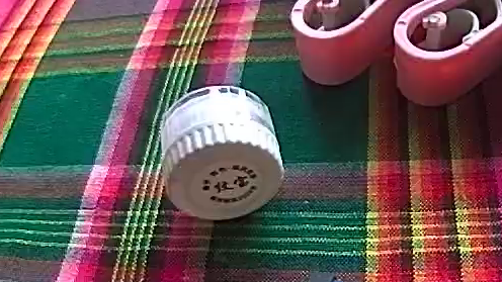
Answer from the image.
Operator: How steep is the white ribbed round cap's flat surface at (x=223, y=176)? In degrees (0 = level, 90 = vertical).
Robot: 87°.
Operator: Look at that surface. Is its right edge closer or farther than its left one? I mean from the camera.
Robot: Farther.
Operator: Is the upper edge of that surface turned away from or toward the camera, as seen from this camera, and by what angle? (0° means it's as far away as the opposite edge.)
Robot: Toward the camera by 47°.
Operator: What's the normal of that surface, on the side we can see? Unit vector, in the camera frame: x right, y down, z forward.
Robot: x=0.16, y=0.69, z=-0.71
